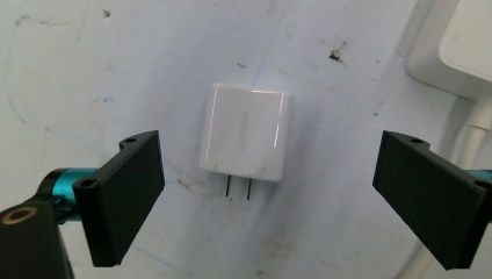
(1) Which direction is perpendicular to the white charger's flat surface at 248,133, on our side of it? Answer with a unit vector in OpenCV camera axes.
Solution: [-0.11, 0.01, -0.99]
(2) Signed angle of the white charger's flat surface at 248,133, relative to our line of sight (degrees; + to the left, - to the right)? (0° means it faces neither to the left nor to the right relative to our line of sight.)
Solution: 6
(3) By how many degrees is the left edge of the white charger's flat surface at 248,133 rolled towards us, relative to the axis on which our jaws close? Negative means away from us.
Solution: -6
